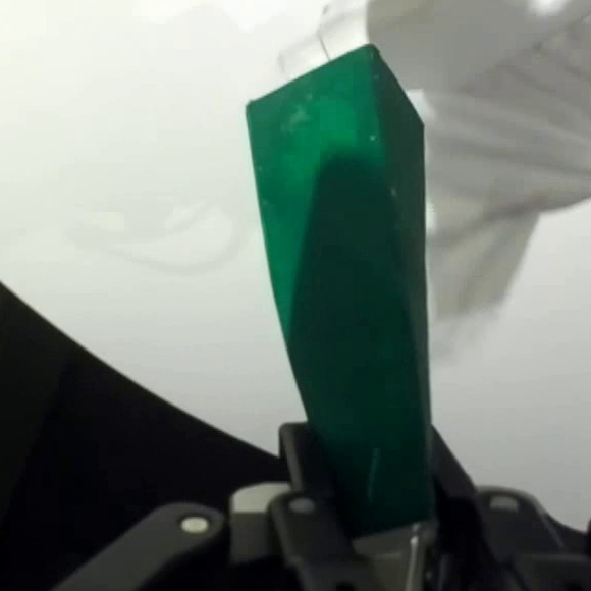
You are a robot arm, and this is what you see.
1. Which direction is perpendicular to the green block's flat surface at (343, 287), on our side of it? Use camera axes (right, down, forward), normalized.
(-0.44, 0.08, -0.90)
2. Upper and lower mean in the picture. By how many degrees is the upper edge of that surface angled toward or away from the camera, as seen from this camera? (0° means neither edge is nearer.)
toward the camera by 4 deg
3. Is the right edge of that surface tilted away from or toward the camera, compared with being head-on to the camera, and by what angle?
toward the camera by 22 deg
